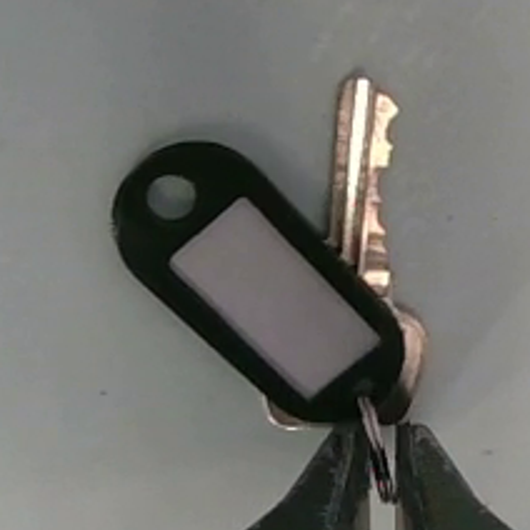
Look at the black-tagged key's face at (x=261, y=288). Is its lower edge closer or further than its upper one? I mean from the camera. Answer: Further.
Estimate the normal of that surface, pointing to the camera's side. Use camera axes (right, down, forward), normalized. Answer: [0.10, 0.37, -0.92]
